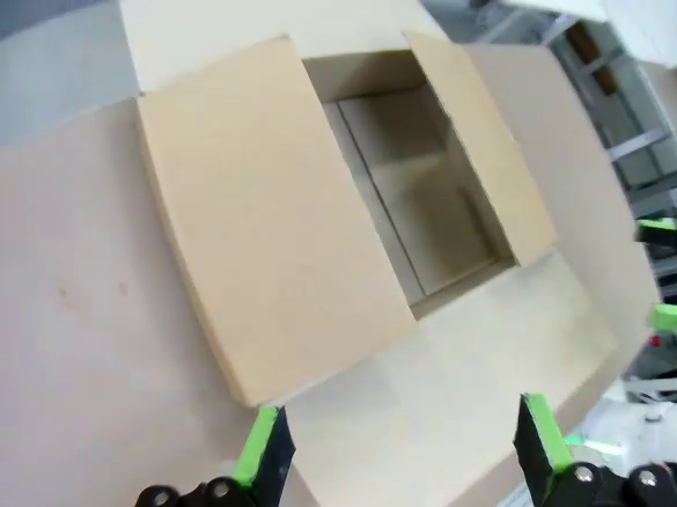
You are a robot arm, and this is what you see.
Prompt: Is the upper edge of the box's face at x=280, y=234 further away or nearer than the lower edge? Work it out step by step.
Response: Normal (right, down, forward): x=0.02, y=-0.12, z=-0.99
Result: further away

